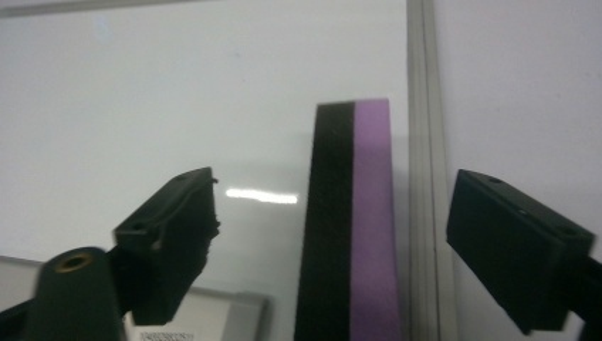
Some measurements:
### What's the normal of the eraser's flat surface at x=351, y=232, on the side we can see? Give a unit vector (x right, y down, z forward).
(-0.25, -0.49, -0.84)

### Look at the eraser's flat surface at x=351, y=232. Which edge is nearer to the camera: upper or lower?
lower

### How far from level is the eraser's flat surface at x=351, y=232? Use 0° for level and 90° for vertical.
4 deg

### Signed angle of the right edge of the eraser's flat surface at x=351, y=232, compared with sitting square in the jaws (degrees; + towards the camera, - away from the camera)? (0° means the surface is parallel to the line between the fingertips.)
15

